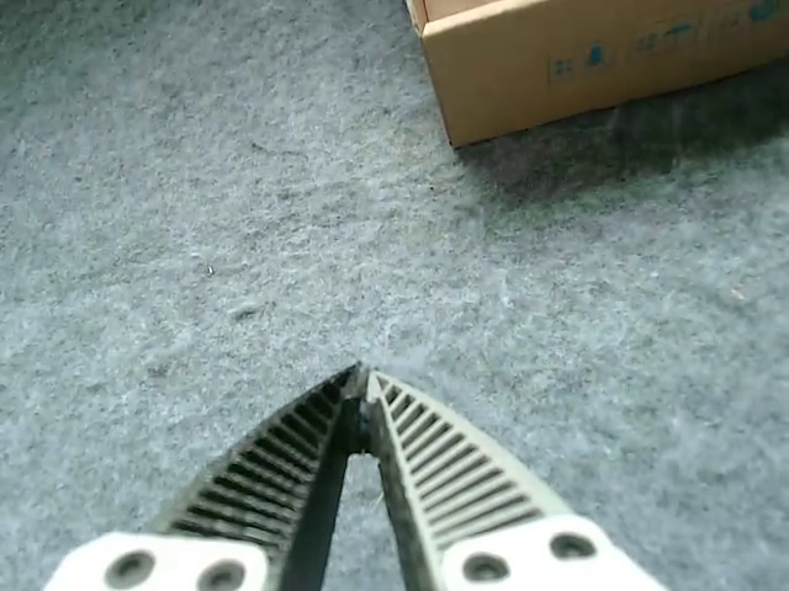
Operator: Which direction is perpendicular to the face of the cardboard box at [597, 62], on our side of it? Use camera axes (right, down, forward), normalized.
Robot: x=0.12, y=0.93, z=-0.34
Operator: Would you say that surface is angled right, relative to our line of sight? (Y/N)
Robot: Y
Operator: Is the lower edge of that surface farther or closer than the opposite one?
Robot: farther
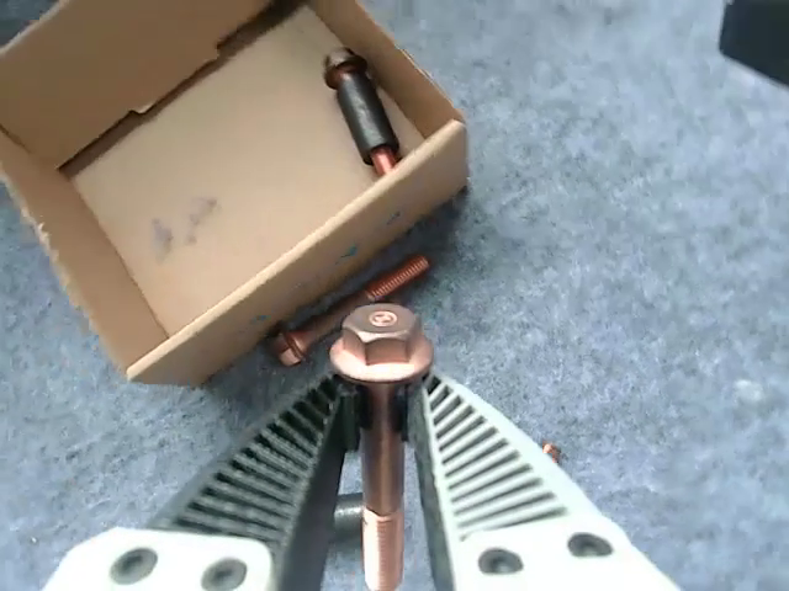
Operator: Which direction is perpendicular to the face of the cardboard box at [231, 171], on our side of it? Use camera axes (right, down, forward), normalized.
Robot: x=-0.14, y=-0.20, z=-0.97
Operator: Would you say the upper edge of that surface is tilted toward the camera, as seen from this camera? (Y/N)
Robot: N
